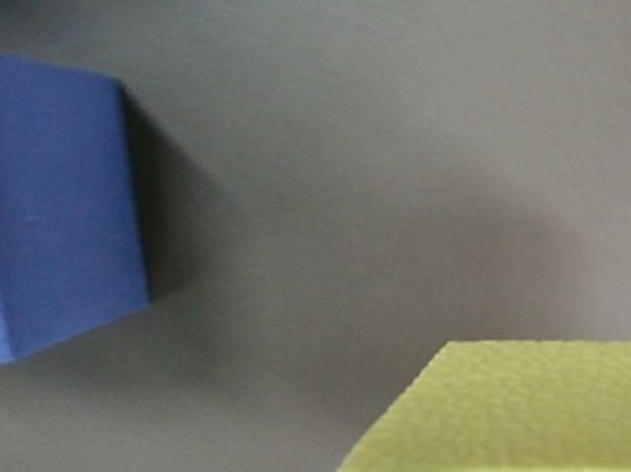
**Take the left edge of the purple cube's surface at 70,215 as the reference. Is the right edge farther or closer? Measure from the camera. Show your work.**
Normal (right, down, forward): x=0.98, y=-0.05, z=-0.21
Result: farther

